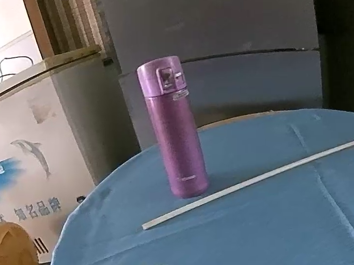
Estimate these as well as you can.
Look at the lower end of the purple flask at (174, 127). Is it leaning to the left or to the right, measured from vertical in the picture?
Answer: to the right
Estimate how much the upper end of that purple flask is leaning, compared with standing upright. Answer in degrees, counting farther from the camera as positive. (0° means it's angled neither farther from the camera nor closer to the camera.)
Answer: 0
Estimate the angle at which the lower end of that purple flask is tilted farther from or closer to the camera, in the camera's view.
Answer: 20° farther from the camera
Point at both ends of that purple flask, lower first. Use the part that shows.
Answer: (194, 196) and (155, 59)
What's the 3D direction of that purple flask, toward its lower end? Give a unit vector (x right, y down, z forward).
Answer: (0.25, 0.91, 0.33)
